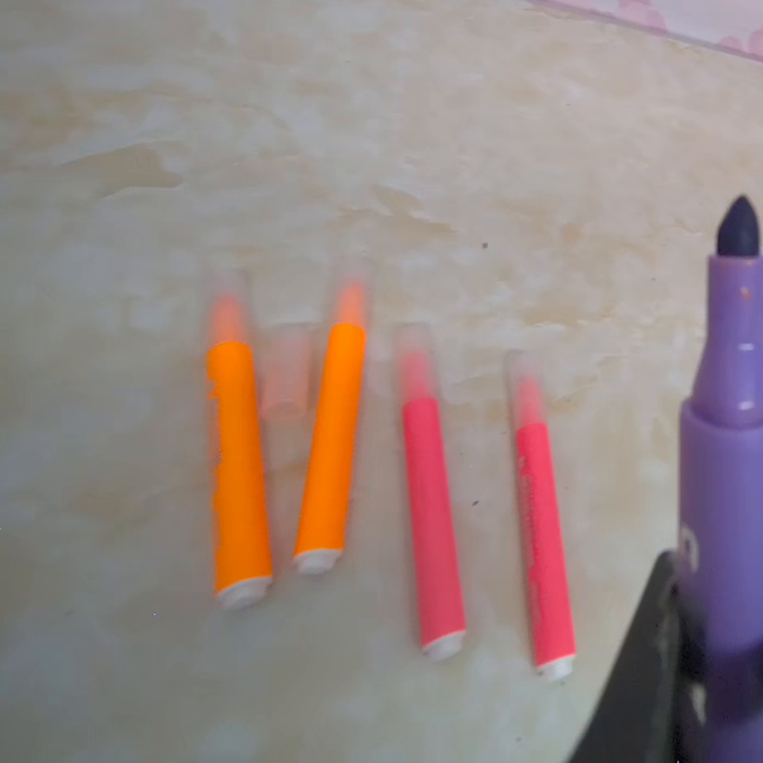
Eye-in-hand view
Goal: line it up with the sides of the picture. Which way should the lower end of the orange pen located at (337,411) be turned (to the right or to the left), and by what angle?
Turn it 7 degrees right.
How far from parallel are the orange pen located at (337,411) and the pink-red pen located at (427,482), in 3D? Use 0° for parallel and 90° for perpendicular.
6 degrees.
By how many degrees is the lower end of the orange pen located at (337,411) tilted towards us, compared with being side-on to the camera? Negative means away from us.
27
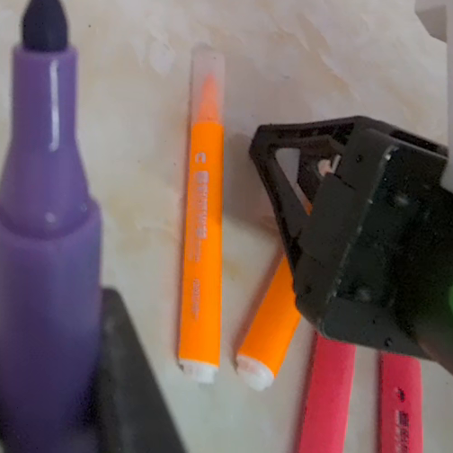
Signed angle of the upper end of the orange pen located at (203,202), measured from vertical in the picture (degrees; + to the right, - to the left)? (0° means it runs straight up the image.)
1
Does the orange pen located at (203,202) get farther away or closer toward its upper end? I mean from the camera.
Farther away.
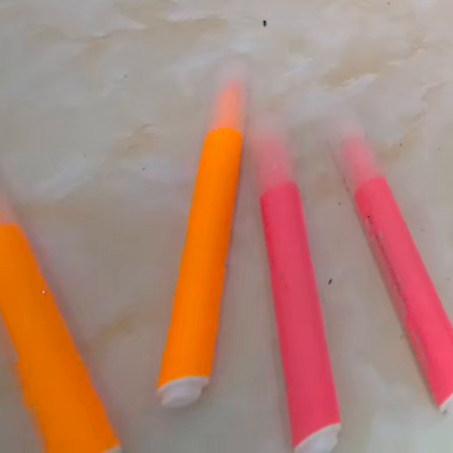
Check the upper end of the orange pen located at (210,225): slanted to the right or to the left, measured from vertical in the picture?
Right.
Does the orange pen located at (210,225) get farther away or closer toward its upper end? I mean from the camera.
Farther away.
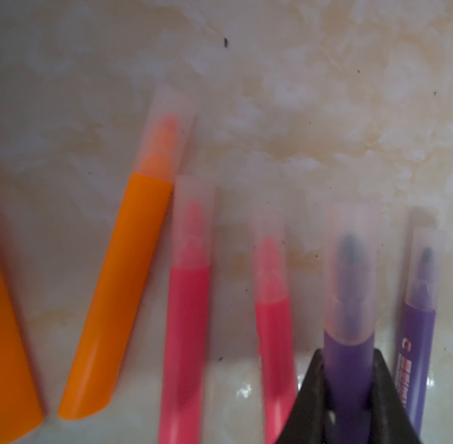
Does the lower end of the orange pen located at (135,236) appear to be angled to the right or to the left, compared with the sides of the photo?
Left.
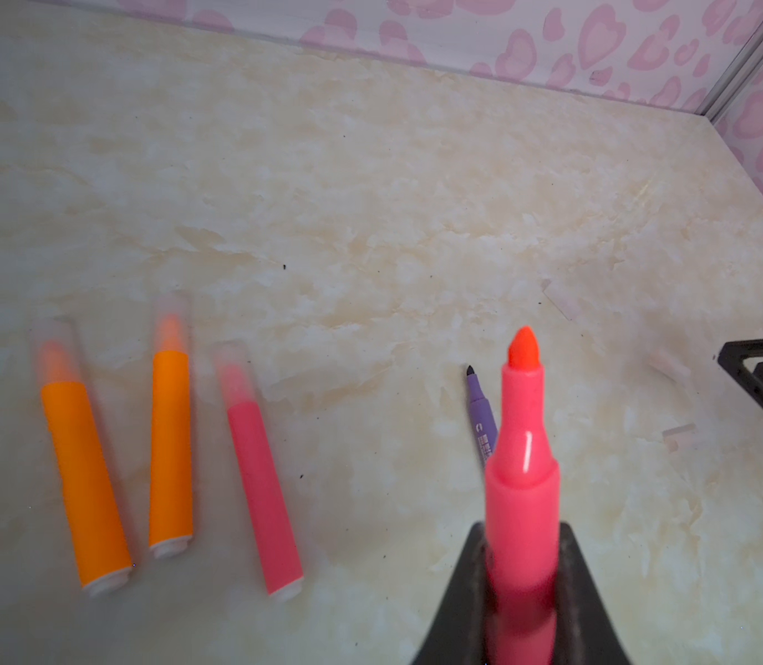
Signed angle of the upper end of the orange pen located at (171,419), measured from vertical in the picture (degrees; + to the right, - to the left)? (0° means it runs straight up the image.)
1
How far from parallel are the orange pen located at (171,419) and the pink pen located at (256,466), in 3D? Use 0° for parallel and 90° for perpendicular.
8 degrees.
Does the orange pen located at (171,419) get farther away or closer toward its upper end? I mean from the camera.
Farther away.
